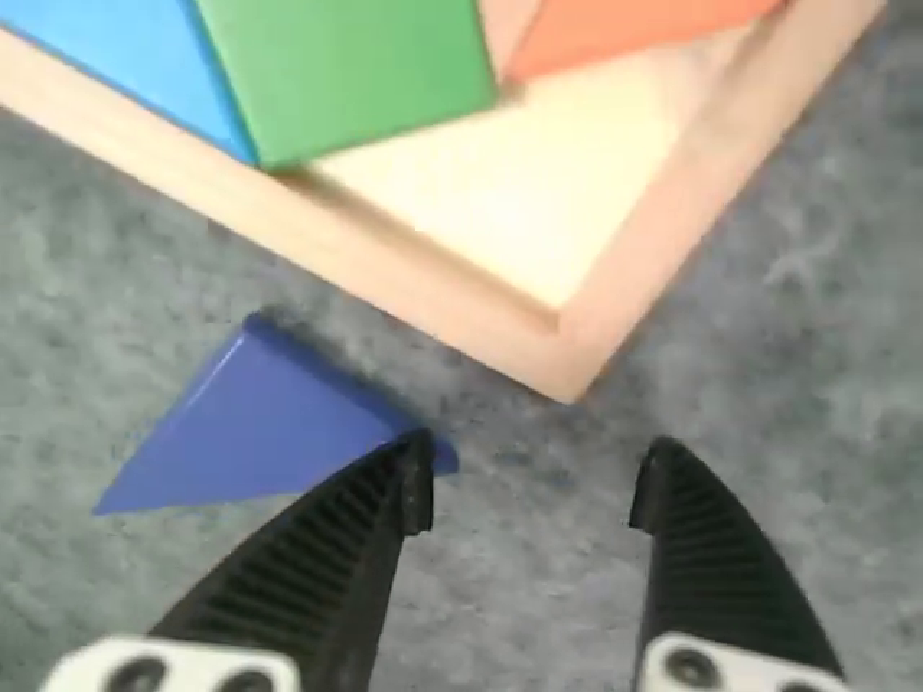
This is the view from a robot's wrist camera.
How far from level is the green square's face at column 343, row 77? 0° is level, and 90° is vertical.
1°
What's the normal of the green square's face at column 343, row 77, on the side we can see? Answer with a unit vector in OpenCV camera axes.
x=-0.02, y=0.42, z=-0.91
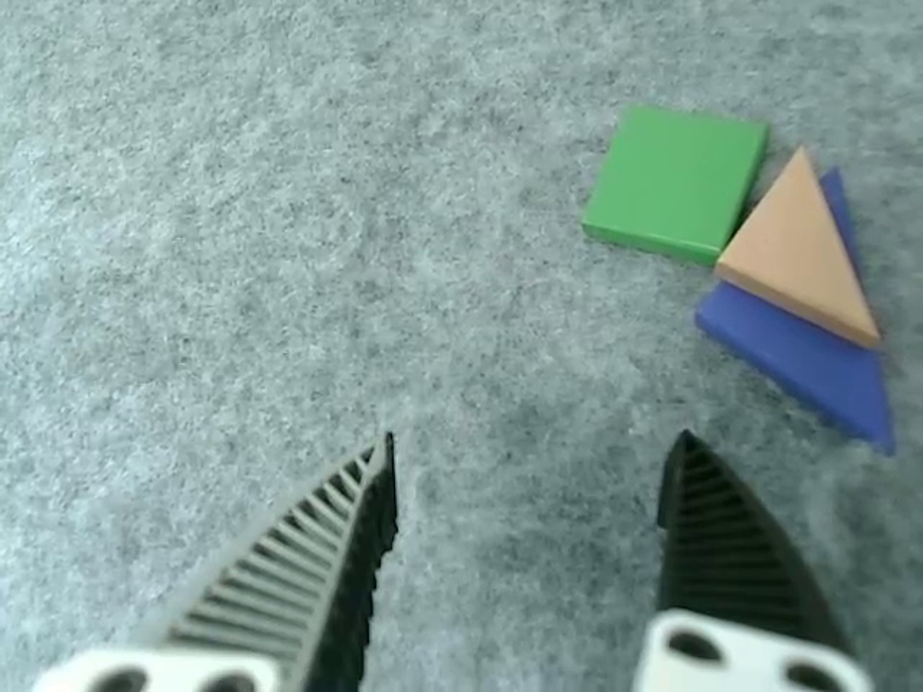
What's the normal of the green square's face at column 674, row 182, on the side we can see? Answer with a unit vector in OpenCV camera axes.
x=-0.28, y=-0.30, z=-0.91
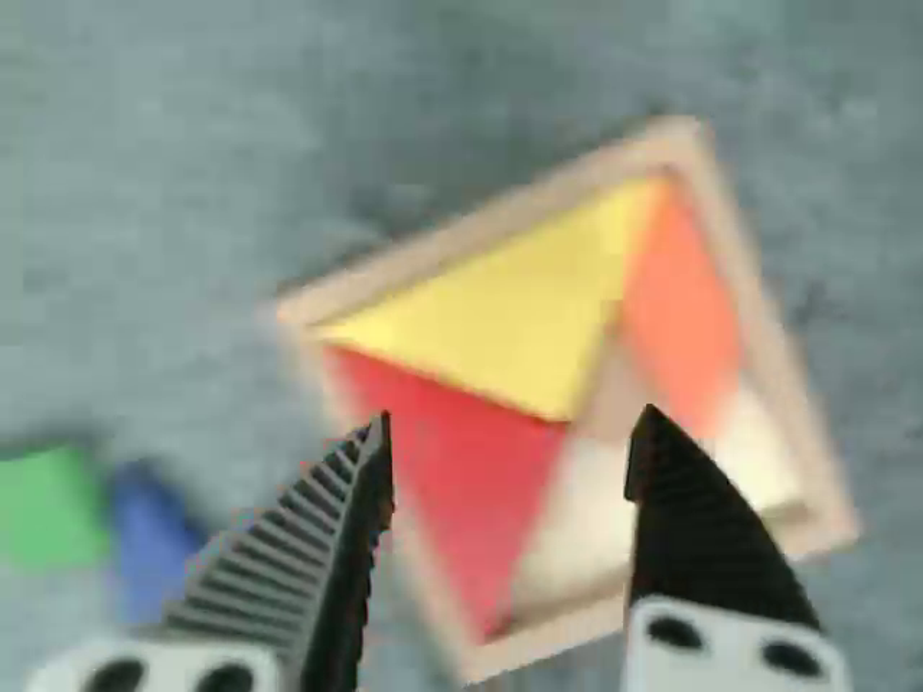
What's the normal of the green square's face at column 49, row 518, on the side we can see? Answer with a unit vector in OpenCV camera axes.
x=0.01, y=0.17, z=-0.99
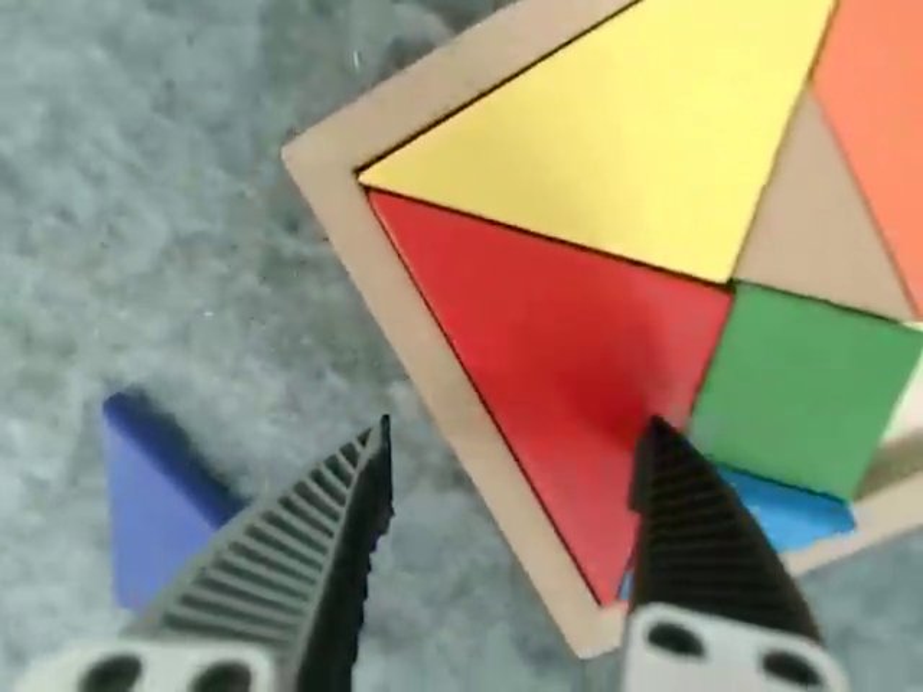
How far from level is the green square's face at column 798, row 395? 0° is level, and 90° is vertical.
3°
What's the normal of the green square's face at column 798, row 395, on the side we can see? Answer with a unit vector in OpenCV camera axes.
x=-0.04, y=0.27, z=-0.96
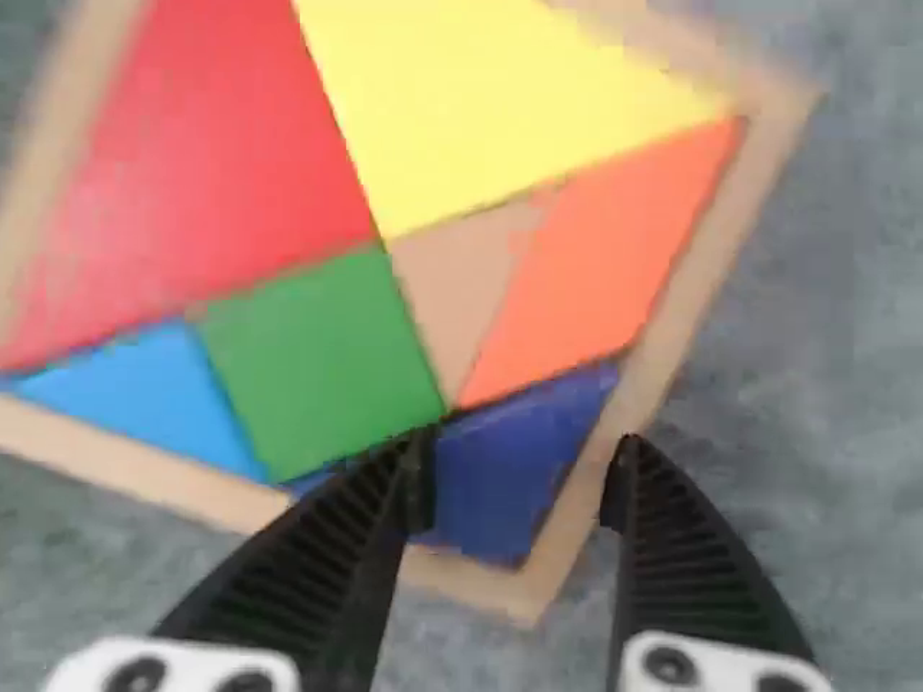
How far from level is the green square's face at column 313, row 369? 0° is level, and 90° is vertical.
1°
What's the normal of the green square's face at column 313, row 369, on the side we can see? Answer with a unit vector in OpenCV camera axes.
x=0.10, y=0.18, z=-0.98
